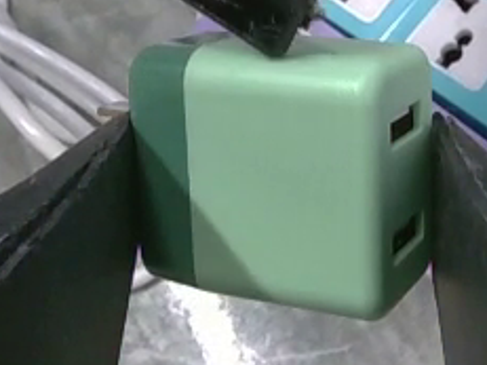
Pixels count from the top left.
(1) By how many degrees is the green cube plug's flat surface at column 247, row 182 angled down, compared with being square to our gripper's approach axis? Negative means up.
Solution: -38
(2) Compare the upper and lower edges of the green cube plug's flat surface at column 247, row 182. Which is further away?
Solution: Lower
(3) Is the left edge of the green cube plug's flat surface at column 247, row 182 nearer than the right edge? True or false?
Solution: False
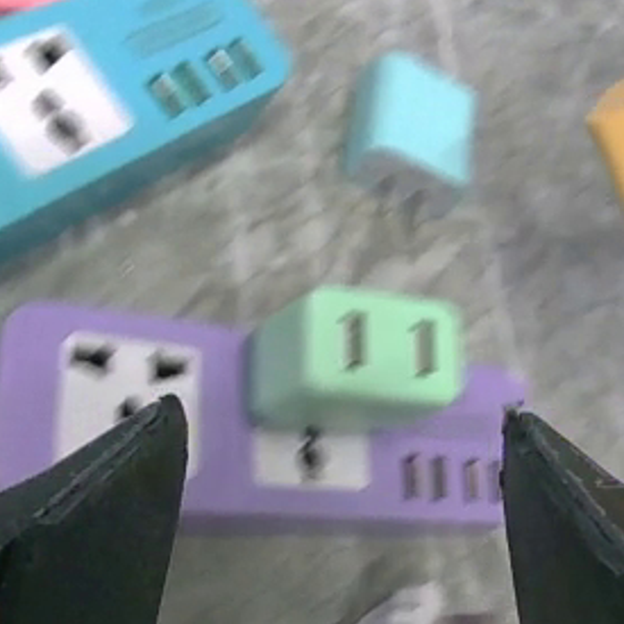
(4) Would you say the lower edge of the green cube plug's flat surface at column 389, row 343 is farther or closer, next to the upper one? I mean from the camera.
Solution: Closer
